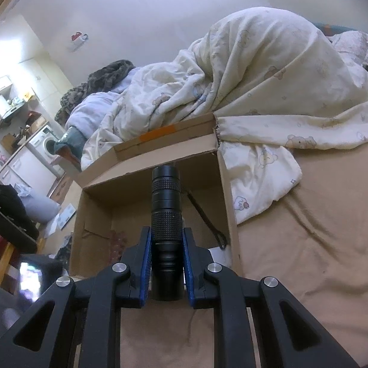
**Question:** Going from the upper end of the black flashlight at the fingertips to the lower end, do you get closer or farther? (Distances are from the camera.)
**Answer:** Closer.

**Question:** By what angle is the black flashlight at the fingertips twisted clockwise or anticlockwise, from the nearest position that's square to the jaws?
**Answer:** Anticlockwise by 1 degree.

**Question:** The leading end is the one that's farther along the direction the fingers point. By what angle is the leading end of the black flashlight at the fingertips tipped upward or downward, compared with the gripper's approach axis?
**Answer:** Upward by 51 degrees.

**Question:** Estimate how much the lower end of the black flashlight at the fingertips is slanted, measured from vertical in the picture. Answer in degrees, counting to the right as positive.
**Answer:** 1

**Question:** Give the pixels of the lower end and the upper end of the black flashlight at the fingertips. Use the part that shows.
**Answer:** (168, 301) and (166, 164)

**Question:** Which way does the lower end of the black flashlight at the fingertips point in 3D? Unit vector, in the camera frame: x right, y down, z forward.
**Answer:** [0.05, 0.91, -0.42]

